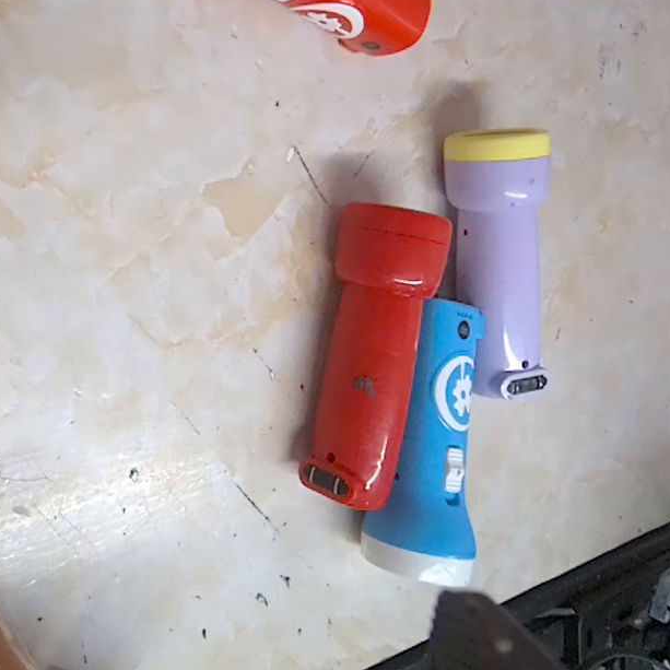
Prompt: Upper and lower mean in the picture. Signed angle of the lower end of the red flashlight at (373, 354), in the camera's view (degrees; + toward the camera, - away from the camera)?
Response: -6

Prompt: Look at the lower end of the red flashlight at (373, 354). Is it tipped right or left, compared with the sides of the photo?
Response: Left

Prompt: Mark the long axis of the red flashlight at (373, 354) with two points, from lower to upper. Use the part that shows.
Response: (344, 505) and (402, 208)

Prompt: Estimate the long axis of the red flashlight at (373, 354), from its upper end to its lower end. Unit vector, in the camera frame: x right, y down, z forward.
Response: (-0.21, 0.97, 0.09)

